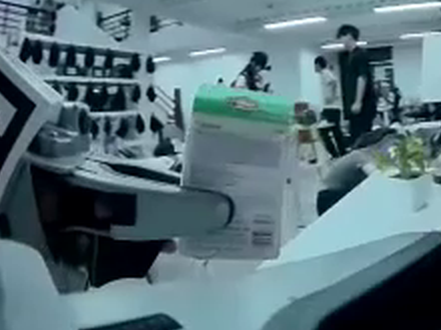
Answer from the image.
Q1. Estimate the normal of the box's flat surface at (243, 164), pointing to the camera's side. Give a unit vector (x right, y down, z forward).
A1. (0.01, 0.11, -0.99)

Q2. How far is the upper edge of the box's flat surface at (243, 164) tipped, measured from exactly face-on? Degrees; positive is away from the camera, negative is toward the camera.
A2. -7

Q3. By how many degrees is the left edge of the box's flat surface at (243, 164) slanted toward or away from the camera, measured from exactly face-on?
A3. toward by 4°

